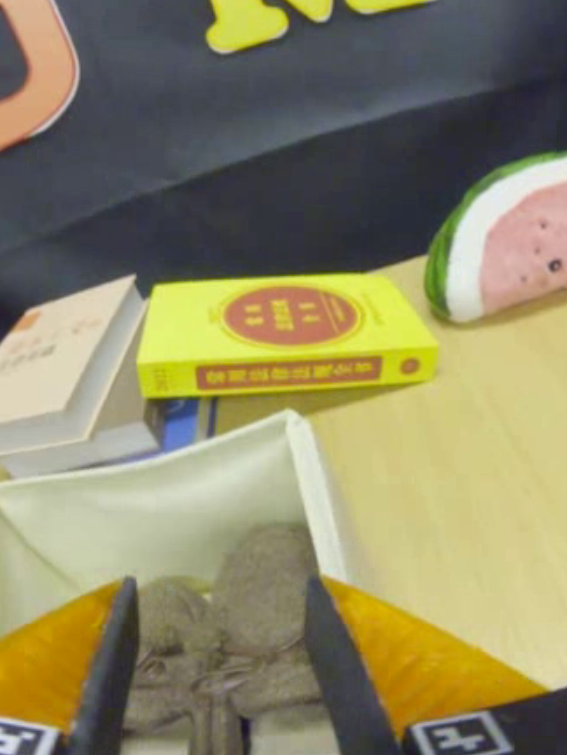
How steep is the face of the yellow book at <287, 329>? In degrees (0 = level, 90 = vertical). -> 18 degrees
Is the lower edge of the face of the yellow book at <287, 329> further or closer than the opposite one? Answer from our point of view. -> closer
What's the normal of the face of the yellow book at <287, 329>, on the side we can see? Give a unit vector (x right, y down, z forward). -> x=0.03, y=-0.78, z=-0.62
